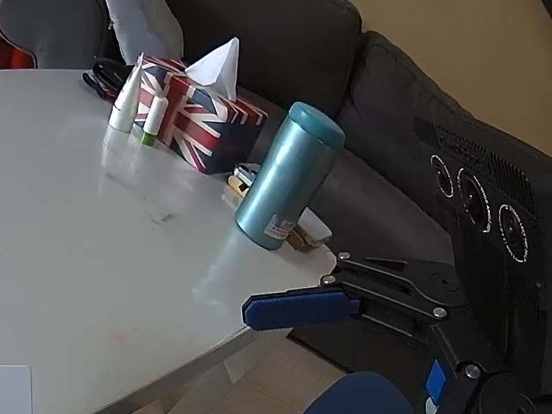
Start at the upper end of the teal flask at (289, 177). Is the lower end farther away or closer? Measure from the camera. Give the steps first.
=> Ends: lower (253, 241); upper (321, 111)
Axis, upper to lower (right, down, forward): x=-0.50, y=0.79, z=0.36
Result: farther away
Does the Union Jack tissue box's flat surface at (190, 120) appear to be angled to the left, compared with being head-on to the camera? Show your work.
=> Normal (right, down, forward): x=-0.42, y=0.14, z=-0.90
Result: yep
